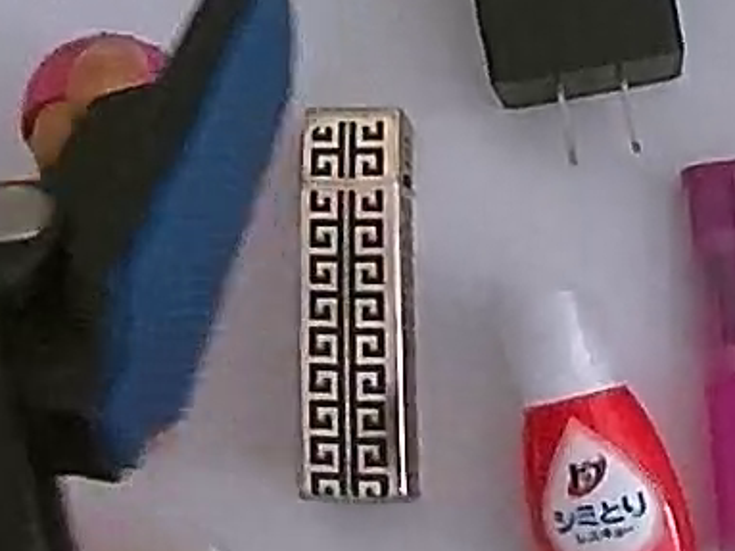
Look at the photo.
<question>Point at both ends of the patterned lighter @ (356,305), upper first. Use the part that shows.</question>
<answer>(352,107) and (363,501)</answer>
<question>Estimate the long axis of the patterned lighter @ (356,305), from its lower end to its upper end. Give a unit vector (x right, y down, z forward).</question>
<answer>x=-0.01, y=-0.99, z=0.12</answer>
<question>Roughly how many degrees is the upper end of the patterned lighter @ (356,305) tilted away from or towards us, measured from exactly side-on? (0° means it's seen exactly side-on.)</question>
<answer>Away from us by 5°.</answer>
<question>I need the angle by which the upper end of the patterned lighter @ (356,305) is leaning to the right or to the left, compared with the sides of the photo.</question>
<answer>To the left by 2°.</answer>
